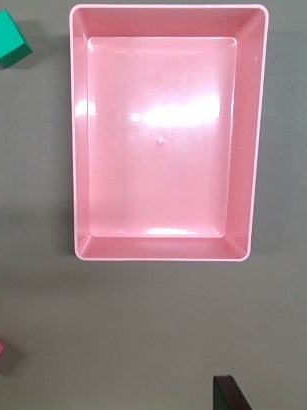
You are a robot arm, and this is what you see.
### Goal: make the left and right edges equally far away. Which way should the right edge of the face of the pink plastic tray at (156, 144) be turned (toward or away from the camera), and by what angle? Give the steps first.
Normal (right, down, forward): (0.06, 0.15, -0.99)
Result: Turn it toward the camera by 4°

